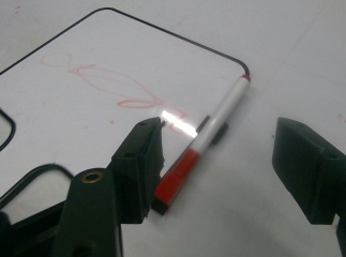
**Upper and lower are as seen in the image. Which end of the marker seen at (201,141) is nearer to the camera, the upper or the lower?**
The lower end.

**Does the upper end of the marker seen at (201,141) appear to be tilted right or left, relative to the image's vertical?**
Right.

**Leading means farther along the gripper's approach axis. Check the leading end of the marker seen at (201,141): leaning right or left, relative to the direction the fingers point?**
Right.

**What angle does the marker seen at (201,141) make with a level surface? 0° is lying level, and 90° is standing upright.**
3 degrees.

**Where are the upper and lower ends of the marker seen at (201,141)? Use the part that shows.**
(247,75) and (154,209)

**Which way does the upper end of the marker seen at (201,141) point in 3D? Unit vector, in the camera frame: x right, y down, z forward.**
[0.57, -0.71, 0.41]

